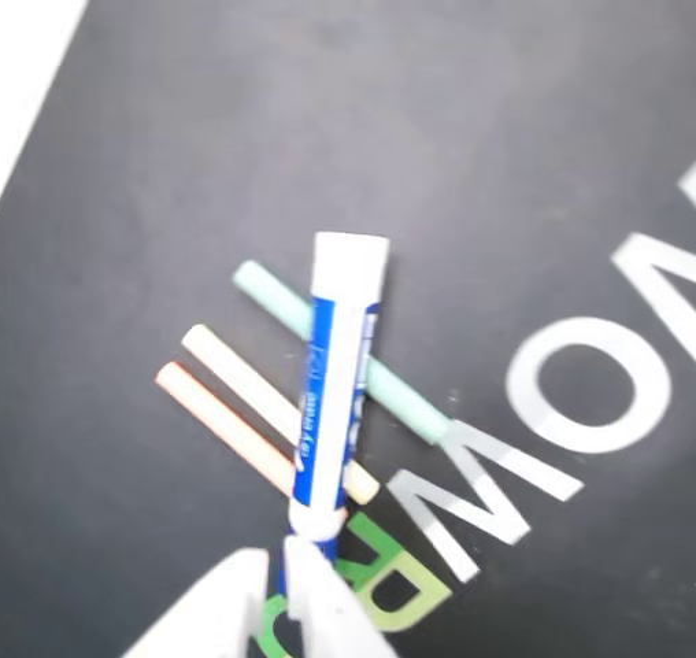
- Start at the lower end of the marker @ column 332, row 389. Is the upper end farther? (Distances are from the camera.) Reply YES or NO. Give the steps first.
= Ends: upper column 353, row 234; lower column 311, row 555
Axis, lower to upper (right, down, forward): (0.13, -0.97, -0.22)
Result: NO
